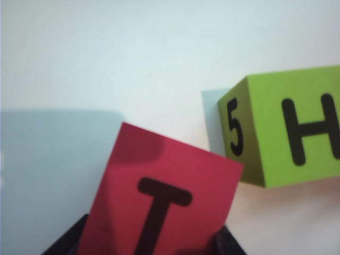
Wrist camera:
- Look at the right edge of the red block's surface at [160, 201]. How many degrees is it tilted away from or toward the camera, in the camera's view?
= Away by 3°.
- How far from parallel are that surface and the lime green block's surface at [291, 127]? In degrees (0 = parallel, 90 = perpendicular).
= 4°.
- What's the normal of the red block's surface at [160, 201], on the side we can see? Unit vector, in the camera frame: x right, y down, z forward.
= [0.09, -0.07, -0.99]
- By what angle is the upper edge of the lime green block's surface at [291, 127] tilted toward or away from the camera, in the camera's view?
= Away by 9°.
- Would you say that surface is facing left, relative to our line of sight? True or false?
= False.
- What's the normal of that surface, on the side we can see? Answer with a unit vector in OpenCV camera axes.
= [0.07, -0.14, -0.99]
